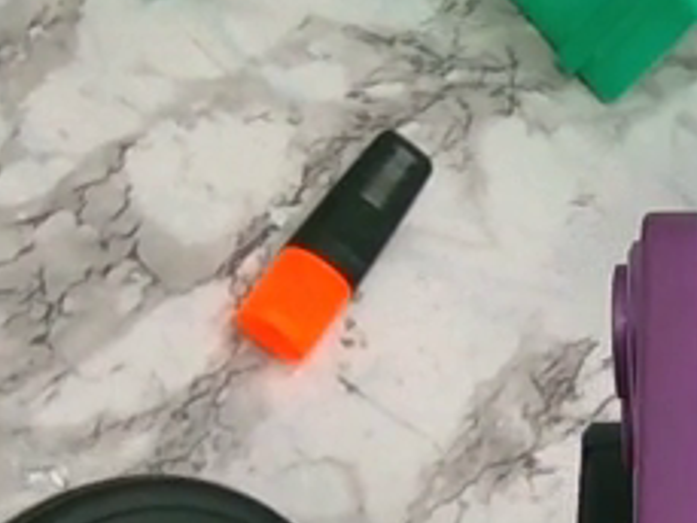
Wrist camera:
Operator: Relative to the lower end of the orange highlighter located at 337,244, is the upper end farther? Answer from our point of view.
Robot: yes
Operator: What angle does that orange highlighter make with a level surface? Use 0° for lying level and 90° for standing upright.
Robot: 1°
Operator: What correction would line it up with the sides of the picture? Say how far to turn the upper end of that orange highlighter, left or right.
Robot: turn it 36° left
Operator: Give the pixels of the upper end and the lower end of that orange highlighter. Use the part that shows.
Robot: 411,143 and 263,347
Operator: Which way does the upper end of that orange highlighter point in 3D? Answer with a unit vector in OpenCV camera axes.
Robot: (0.45, -0.65, 0.61)
